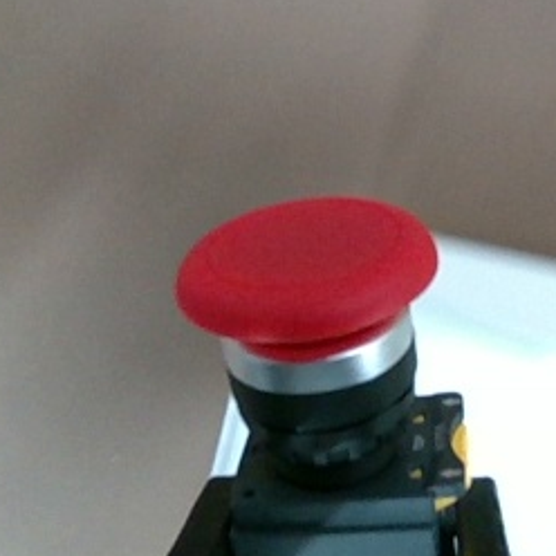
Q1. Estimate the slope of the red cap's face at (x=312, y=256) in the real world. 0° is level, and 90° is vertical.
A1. 85°

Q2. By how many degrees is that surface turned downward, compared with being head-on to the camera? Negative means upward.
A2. -58

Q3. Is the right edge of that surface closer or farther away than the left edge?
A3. closer

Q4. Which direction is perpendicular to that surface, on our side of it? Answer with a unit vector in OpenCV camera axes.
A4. x=-0.15, y=-0.82, z=-0.55

